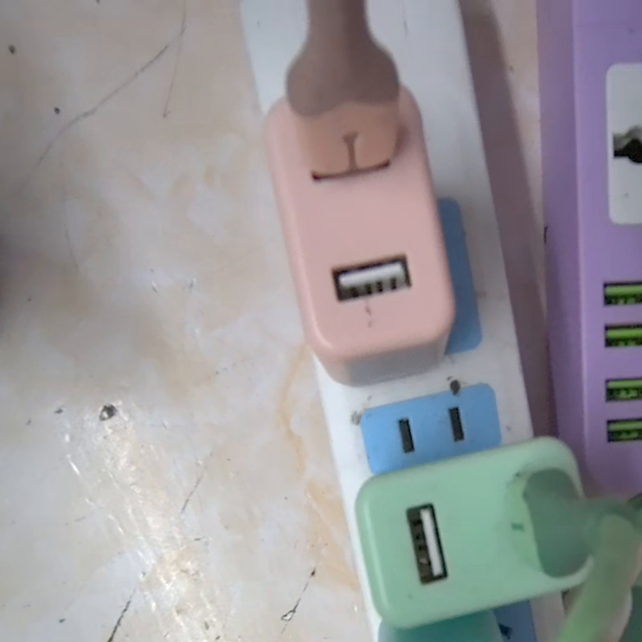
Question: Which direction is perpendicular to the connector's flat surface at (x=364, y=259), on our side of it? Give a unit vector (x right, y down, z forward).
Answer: x=-0.12, y=-0.11, z=-0.99

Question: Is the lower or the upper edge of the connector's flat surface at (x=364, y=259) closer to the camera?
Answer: Lower

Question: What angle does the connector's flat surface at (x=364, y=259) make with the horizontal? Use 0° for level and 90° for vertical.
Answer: 3 deg

